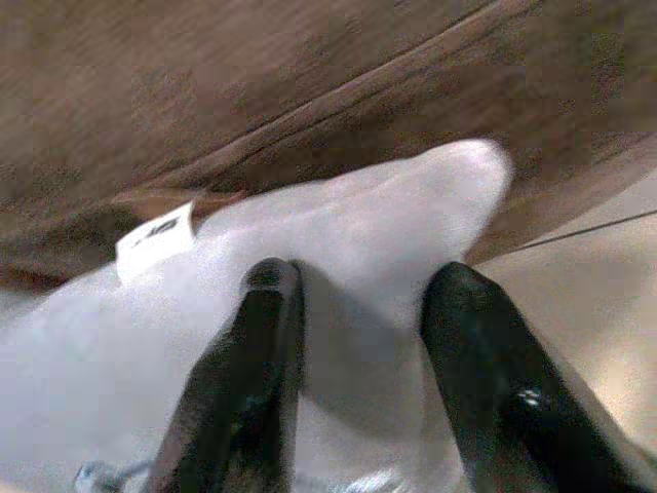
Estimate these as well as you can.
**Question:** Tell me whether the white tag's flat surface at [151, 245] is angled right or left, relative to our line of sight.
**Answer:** left

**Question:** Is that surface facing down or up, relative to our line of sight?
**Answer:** up

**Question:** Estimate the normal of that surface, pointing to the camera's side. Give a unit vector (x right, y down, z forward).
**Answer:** (-0.48, -0.37, -0.80)

